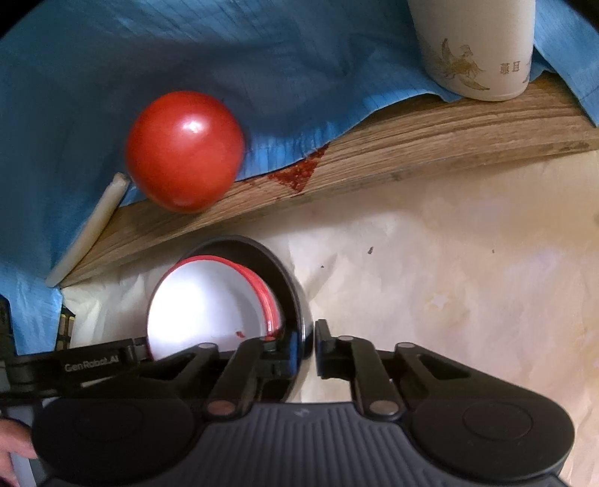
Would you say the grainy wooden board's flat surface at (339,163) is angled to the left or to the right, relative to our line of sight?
left

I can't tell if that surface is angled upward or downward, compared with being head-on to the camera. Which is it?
up

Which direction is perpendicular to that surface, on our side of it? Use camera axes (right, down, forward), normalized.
(-0.43, -0.21, -0.88)

